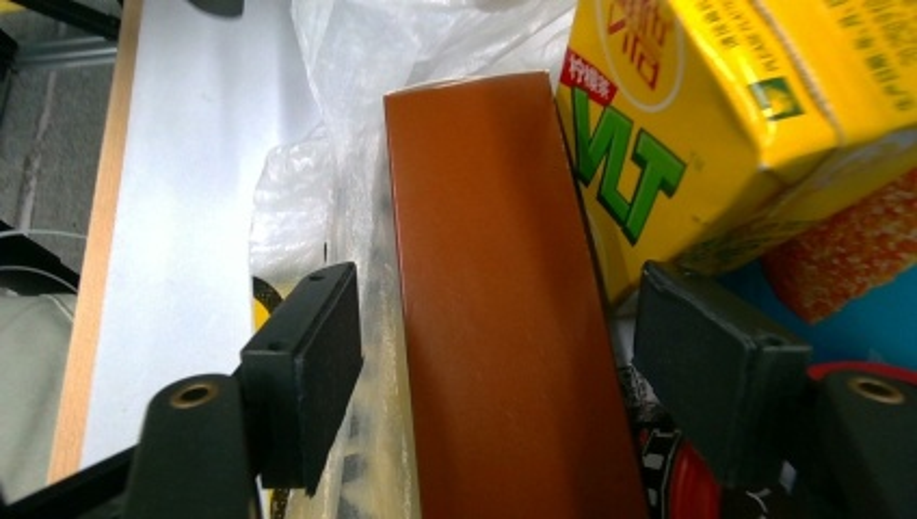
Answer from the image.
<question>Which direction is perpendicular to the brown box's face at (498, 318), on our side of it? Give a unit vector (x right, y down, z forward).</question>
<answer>[-0.04, -0.32, -0.95]</answer>
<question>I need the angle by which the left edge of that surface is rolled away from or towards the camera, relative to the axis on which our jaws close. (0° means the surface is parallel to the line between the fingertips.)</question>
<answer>Away by 3°</answer>
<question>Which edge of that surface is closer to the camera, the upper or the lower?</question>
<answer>Lower</answer>
